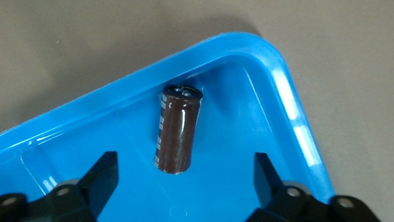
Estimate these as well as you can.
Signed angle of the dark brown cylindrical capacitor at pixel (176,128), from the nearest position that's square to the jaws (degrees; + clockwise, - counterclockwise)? 8
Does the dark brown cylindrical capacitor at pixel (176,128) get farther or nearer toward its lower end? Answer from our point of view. Farther.
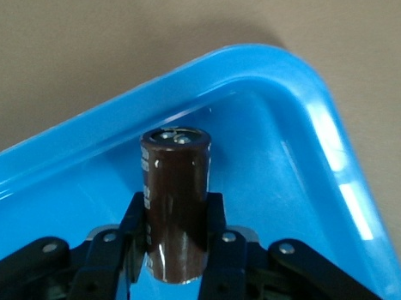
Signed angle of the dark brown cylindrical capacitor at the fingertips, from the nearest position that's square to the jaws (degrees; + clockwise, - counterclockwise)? 1
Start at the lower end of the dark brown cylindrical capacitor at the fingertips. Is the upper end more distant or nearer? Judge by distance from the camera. Nearer.
